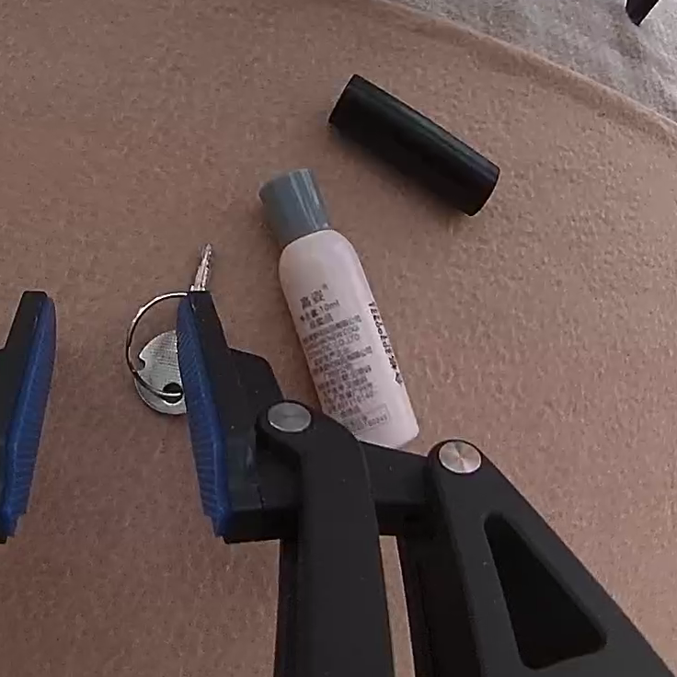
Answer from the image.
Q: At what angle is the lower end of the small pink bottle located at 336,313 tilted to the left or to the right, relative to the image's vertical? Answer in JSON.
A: {"direction": "right", "degrees": 21}
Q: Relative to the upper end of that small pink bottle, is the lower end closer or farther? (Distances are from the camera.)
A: closer
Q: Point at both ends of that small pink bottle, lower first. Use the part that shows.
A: 385,452 and 280,175
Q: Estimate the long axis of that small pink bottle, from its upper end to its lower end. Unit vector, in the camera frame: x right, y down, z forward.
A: x=0.36, y=0.92, z=-0.14
